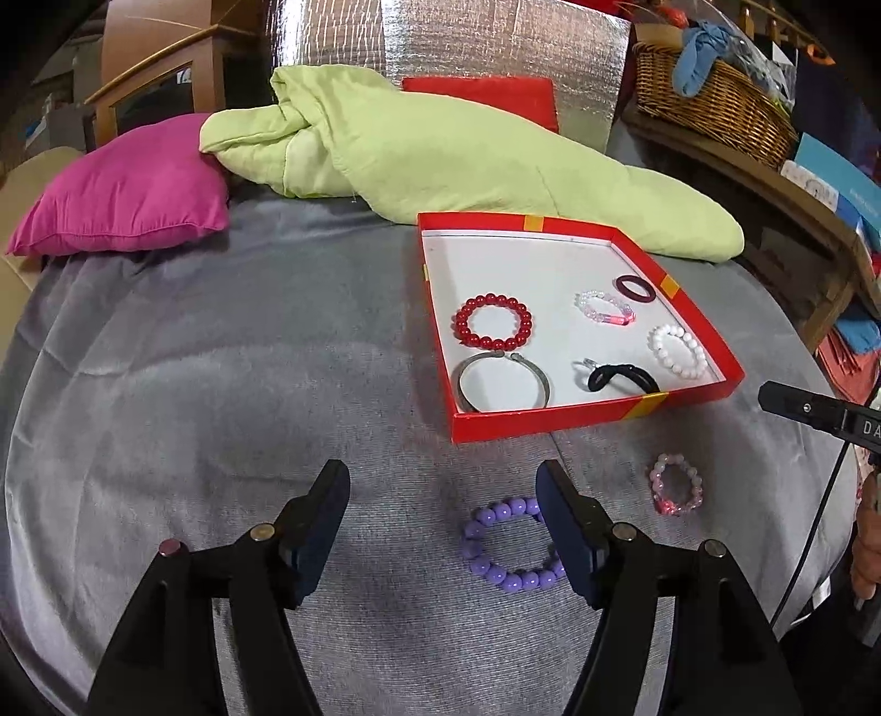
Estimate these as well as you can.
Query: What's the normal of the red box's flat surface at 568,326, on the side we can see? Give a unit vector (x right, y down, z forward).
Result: (0.03, -0.69, -0.73)
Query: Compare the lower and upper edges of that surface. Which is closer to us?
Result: Lower.
